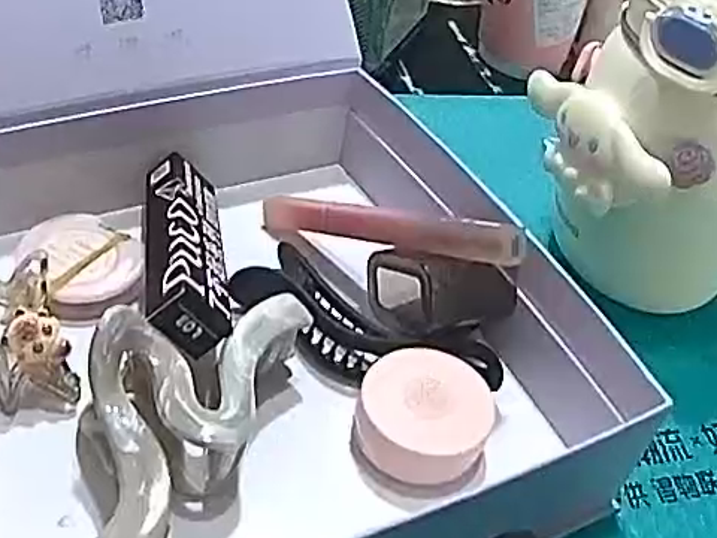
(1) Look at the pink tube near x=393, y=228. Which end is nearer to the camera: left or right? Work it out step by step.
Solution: Ends: right x=523, y=248; left x=263, y=208
Axis, left to right (right, down, forward): [0.76, 0.15, -0.64]
Result: Right.
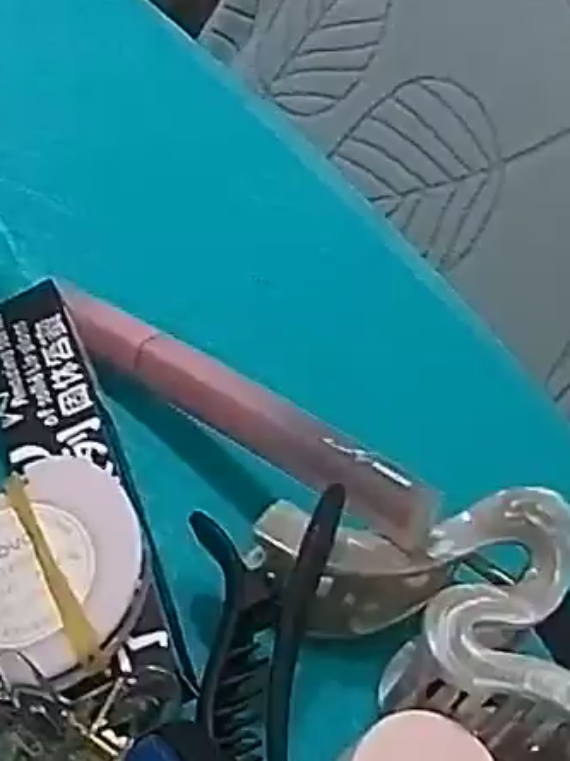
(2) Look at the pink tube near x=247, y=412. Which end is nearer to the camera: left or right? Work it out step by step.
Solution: Ends: right x=434, y=528; left x=52, y=304
Axis, left to right (right, down, forward): [0.84, 0.44, -0.31]
Result: Right.
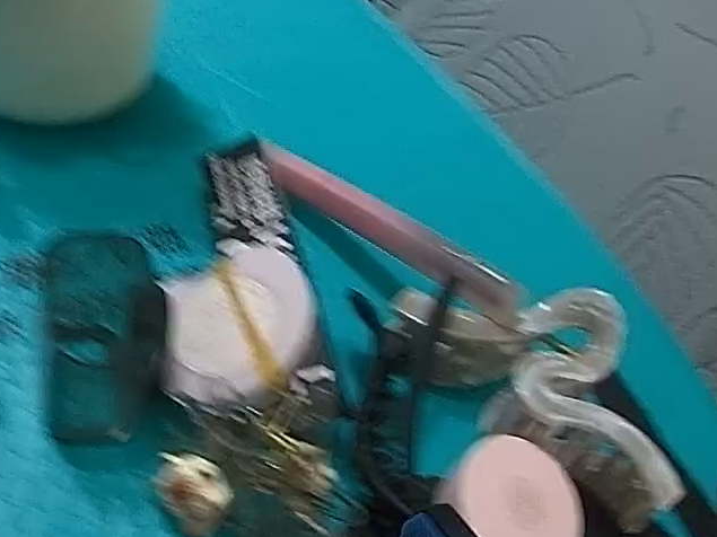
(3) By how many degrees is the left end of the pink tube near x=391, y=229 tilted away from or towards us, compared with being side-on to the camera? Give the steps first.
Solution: Ends: left x=259, y=155; right x=519, y=309
Axis, right to left (right, down, forward): [-0.79, -0.49, 0.37]
Result: Away by 22 degrees.
